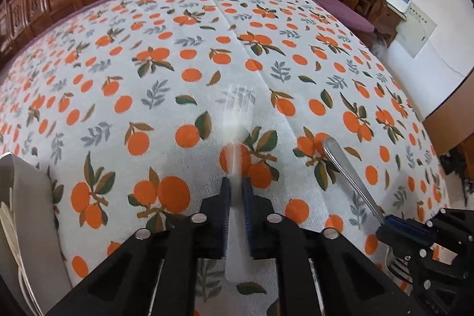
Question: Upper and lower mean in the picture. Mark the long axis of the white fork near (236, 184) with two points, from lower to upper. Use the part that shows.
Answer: (237, 282) and (236, 84)

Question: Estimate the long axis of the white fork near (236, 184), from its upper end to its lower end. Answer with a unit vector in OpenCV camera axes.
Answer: x=0.01, y=0.93, z=-0.36

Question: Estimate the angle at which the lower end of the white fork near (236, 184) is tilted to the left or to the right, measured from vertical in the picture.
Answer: 0 degrees

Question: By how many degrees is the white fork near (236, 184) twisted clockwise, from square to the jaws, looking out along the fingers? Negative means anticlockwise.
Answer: 0

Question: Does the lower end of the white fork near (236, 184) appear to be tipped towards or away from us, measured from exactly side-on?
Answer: Towards

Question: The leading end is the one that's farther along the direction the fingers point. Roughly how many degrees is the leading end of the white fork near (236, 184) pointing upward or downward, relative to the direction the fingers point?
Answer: Up by 47 degrees

